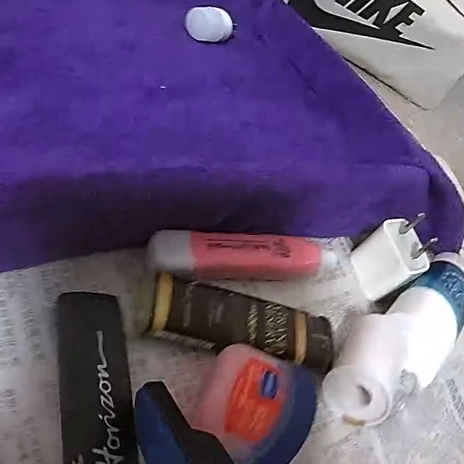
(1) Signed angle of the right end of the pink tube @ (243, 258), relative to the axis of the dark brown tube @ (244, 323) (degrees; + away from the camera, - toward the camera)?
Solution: 11
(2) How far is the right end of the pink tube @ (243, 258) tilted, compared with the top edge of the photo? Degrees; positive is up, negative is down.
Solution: -2
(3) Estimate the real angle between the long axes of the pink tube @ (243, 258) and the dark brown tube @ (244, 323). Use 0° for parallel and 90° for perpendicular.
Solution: 16°
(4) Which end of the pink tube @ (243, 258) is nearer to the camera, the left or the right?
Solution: Left
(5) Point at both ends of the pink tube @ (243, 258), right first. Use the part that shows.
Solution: (337, 262) and (147, 255)
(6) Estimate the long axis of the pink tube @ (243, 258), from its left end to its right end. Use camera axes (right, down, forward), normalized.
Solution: [0.84, 0.04, 0.54]
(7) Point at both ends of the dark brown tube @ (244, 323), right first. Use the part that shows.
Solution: (337, 347) and (149, 299)
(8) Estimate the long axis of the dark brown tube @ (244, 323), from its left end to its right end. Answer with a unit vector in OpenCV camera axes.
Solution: [0.90, 0.25, 0.36]
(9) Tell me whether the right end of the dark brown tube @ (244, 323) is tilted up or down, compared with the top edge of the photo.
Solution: Down
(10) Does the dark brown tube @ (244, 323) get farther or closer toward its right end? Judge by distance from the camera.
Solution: Farther
